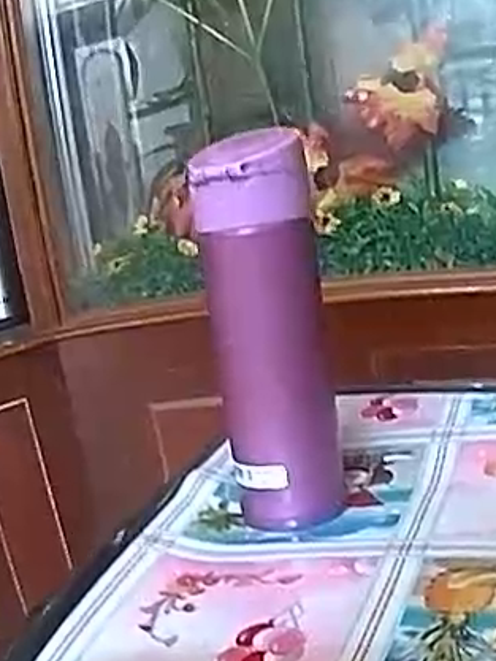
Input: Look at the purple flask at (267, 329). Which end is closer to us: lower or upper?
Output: upper
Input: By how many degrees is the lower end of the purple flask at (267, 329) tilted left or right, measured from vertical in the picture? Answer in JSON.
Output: {"direction": "right", "degrees": 8}
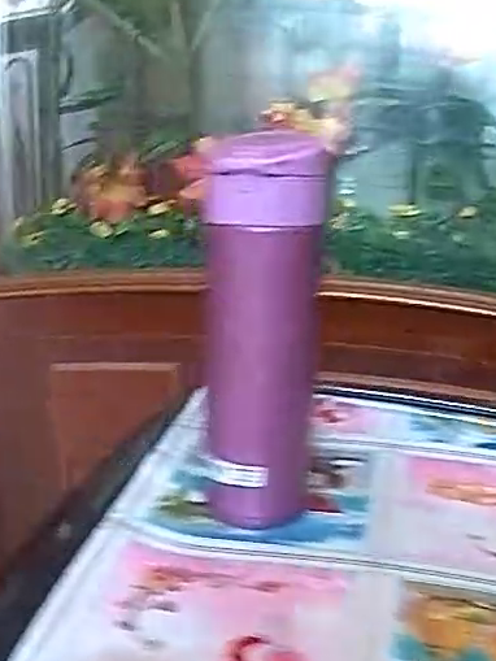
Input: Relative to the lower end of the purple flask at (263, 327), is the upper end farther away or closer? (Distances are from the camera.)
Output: closer
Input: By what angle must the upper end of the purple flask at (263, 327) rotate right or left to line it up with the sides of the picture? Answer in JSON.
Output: {"turn": "left", "degrees": 4}
